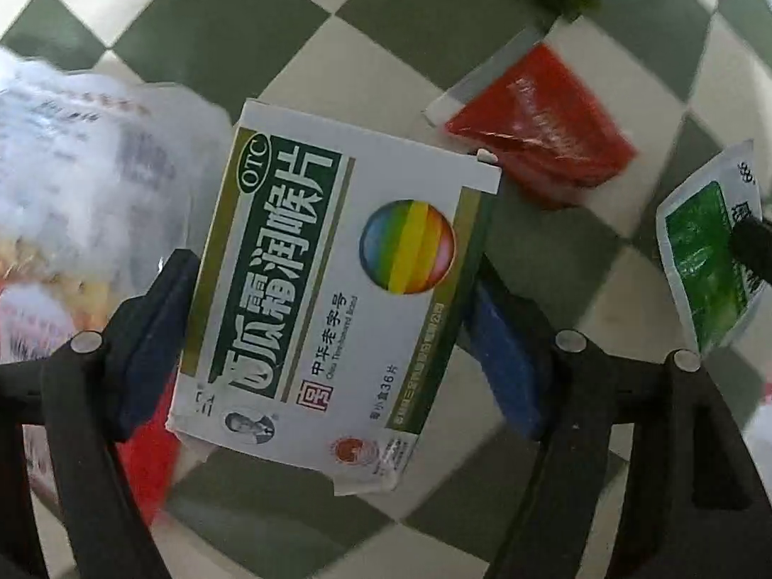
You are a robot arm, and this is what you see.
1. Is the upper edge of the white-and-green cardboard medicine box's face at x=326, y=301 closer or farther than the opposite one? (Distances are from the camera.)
closer
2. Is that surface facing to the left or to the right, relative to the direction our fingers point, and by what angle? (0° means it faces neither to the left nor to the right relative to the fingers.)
to the left by 4 deg
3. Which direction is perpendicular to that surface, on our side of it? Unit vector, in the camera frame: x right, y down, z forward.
(0.09, 0.18, -0.98)
